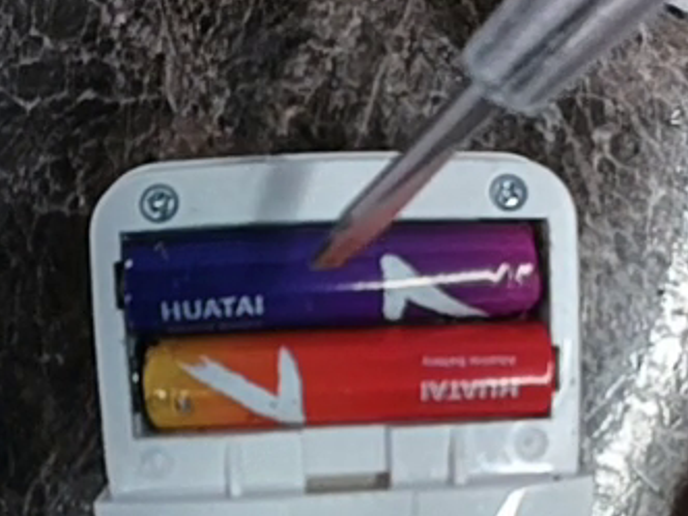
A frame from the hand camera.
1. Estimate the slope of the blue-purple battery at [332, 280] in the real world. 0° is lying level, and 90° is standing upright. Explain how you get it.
Ends: right [541, 278]; left [122, 289]
Axis, left to right (right, down, forward): x=1.00, y=-0.02, z=0.06
Up: x=-0.01, y=-0.06, z=-1.00
Result: 4°
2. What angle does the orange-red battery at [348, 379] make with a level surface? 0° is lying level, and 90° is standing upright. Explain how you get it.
Ends: right [554, 367]; left [142, 392]
Axis, left to right (right, down, forward): x=1.00, y=-0.05, z=0.04
Up: x=-0.01, y=-0.06, z=-1.00
Result: 3°
